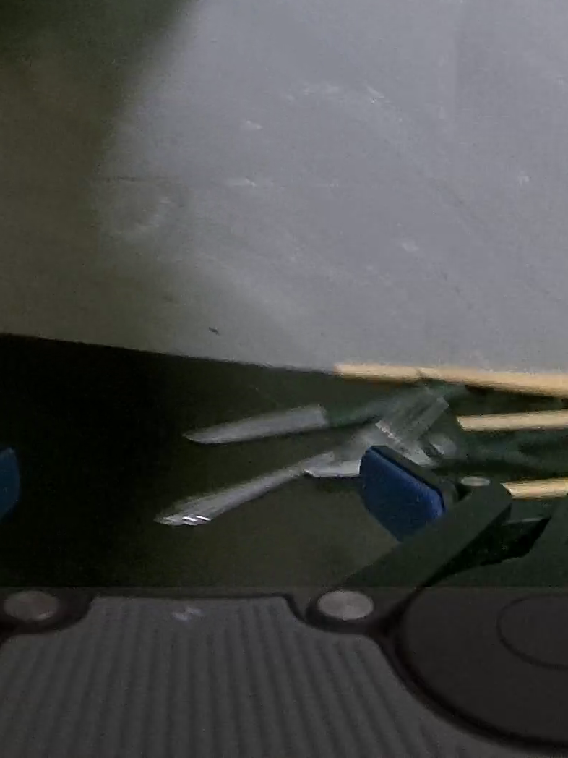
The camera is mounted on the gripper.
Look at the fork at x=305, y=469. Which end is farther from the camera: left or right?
right

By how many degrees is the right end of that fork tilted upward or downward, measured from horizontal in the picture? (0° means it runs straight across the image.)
22 degrees up

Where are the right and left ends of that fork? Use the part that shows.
x=448, y=405 and x=158, y=523

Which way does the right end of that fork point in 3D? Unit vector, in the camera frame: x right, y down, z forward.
x=0.90, y=-0.32, z=0.30

